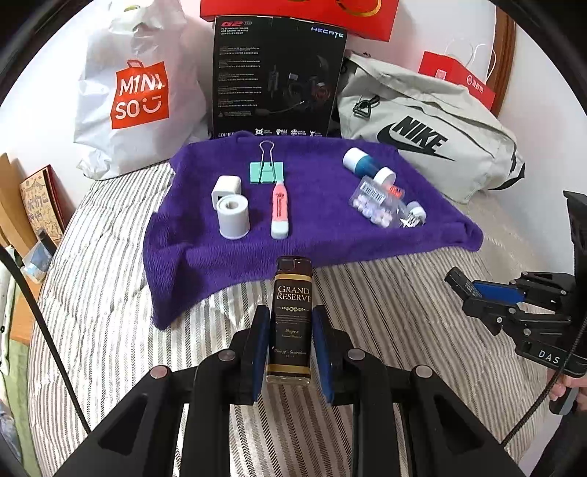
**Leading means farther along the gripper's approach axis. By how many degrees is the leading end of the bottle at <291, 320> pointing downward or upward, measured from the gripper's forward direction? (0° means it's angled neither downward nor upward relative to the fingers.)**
38 degrees up

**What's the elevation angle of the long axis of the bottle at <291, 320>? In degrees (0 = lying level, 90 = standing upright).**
3 degrees

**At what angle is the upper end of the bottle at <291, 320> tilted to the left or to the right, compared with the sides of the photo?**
4 degrees right

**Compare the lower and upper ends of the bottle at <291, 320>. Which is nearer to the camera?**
Lower

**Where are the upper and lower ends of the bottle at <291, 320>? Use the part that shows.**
<296, 256> and <286, 384>

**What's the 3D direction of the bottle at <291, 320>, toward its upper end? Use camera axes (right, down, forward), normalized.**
[0.07, -0.76, 0.65]

